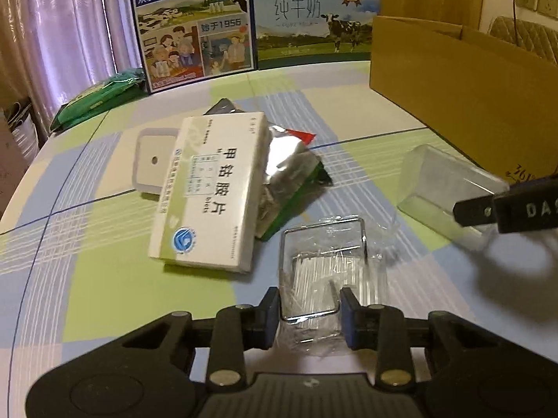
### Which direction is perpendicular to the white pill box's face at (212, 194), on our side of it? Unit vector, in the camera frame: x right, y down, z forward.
(-0.16, -0.35, -0.92)

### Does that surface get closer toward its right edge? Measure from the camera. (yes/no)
Yes.

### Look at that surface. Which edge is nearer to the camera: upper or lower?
Lower.

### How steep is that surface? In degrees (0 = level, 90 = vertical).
26 degrees.

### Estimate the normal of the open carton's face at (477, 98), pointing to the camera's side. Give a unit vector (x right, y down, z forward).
(-0.94, 0.30, -0.15)

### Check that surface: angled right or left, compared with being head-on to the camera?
Left.

